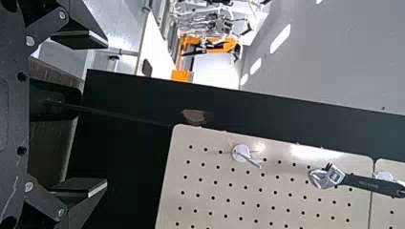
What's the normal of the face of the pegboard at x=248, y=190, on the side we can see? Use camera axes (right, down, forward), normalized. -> (0.01, -0.09, -1.00)
